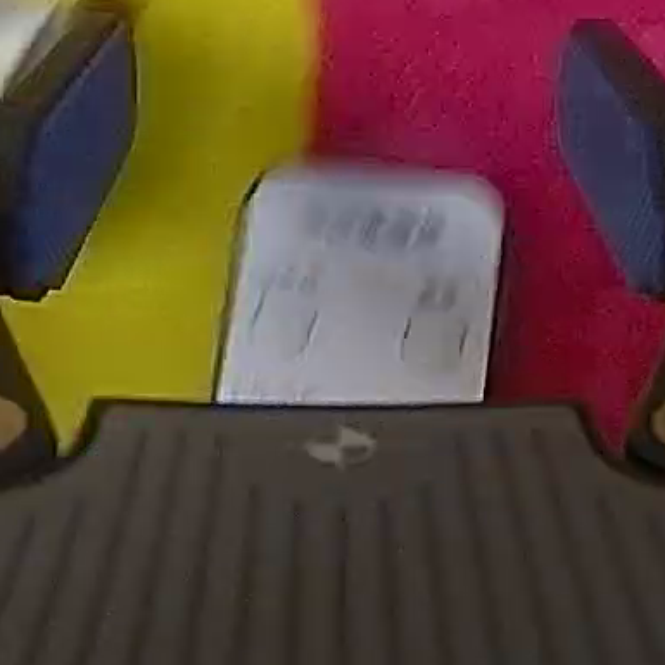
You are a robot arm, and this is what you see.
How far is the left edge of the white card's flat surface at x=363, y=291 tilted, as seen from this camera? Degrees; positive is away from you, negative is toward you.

1

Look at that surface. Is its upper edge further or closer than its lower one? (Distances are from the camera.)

further

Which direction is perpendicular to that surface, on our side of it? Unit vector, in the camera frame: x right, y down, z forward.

x=-0.04, y=-0.18, z=-0.98

